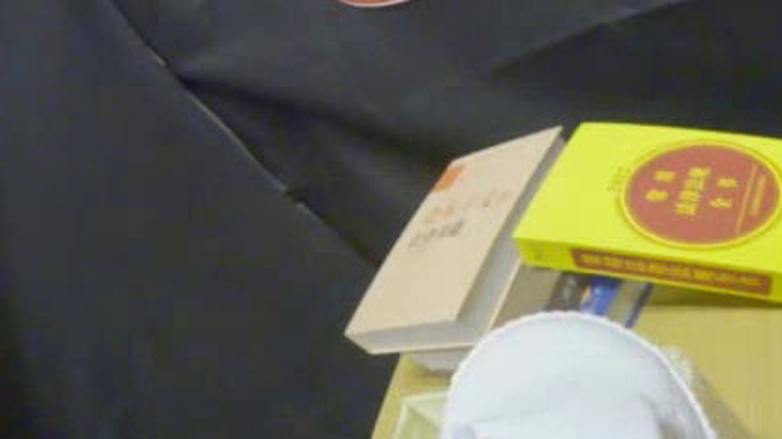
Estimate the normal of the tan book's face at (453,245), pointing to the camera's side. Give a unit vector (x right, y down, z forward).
x=-0.65, y=-0.68, z=-0.35
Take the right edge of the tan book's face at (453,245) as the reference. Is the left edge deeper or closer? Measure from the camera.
Deeper
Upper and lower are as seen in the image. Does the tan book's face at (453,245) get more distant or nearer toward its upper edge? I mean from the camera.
More distant
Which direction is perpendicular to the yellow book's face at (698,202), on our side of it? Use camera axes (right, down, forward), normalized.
x=-0.42, y=-0.67, z=-0.62
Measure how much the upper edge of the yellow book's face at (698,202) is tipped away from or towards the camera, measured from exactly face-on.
44° away from the camera
